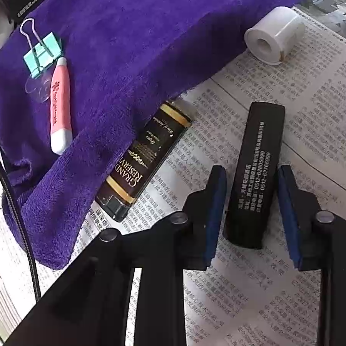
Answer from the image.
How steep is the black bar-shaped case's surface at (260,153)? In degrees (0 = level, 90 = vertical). 3°
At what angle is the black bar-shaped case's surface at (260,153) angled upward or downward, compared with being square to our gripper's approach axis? up by 42°
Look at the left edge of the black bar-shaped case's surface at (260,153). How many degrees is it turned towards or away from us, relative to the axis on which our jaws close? 0°
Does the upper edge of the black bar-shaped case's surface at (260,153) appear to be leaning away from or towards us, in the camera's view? away
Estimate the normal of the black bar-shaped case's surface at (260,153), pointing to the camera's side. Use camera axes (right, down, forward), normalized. (-0.29, -0.21, -0.93)
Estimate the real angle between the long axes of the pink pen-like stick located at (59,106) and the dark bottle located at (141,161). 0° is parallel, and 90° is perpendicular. 59°
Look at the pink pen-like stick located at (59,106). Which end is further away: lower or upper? upper
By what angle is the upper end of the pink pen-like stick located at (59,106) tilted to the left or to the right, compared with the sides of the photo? left by 1°
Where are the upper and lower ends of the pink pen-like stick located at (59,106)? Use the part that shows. (61,57) and (63,155)
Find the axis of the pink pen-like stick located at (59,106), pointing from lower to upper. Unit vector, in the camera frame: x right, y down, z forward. (-0.33, -0.90, 0.28)
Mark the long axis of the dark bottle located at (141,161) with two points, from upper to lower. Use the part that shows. (181,110) and (105,213)
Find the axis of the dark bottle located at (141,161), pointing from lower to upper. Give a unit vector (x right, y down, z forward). (0.60, -0.80, -0.05)
